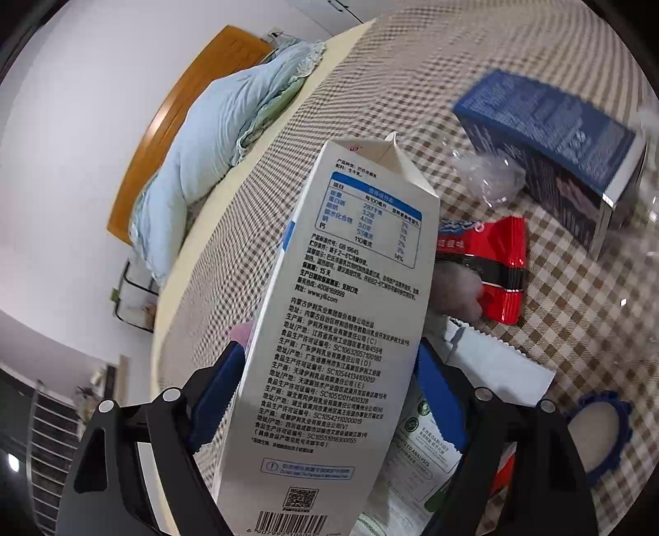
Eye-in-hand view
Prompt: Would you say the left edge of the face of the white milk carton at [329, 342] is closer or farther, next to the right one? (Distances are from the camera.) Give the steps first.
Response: Normal (right, down, forward): (0.28, -0.23, -0.93)
Result: closer

